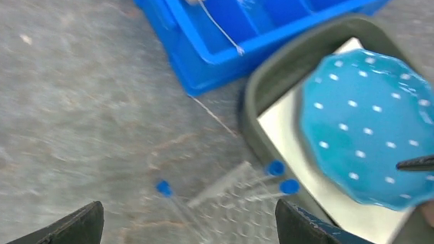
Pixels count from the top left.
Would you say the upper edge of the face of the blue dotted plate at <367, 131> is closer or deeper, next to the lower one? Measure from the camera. deeper
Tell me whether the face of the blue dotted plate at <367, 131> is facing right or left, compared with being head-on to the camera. right
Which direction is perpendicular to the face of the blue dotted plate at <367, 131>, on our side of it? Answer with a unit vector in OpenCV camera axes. (0.24, -0.38, -0.89)
